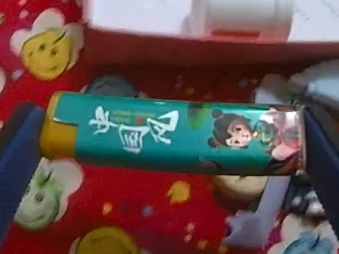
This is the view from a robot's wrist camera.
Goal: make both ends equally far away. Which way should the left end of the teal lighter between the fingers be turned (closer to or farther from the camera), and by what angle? Turn it closer to the camera by 4°.
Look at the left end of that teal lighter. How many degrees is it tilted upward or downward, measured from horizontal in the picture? Up by 4°.
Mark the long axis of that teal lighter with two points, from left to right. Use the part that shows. (41, 123) and (306, 140)
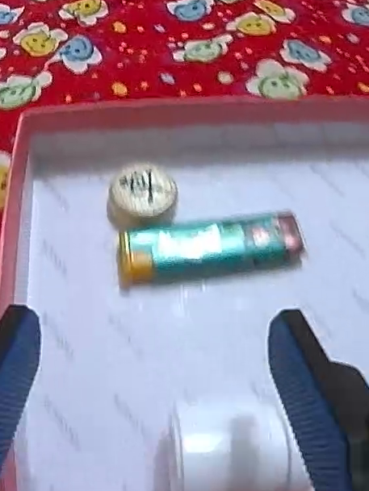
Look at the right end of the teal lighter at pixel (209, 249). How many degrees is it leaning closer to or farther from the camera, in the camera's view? Farther by 12°.
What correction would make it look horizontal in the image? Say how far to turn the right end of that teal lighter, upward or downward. Turn it down by 7°.
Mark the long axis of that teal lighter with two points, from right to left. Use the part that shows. (302, 237) and (116, 259)
